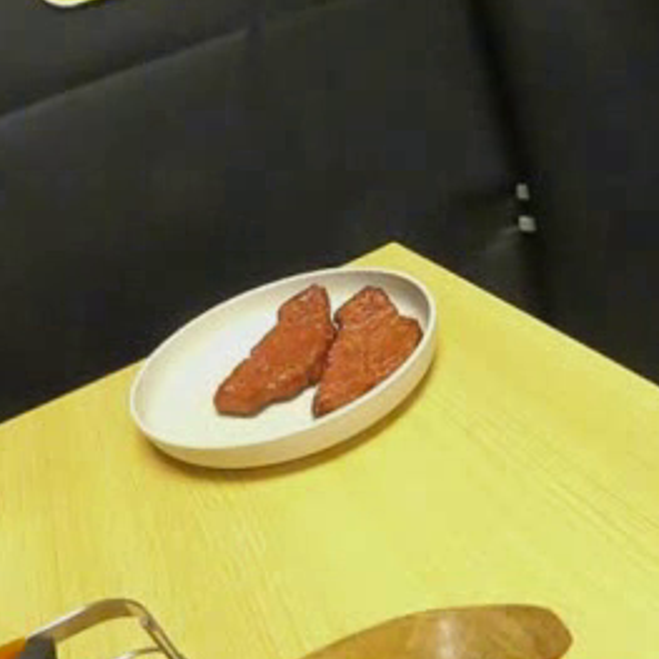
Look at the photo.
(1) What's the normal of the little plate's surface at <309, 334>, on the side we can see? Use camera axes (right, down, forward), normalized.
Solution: (-0.40, -0.79, -0.46)
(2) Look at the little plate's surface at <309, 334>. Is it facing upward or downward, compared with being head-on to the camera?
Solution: up
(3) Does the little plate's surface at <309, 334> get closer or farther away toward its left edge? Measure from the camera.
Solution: farther away
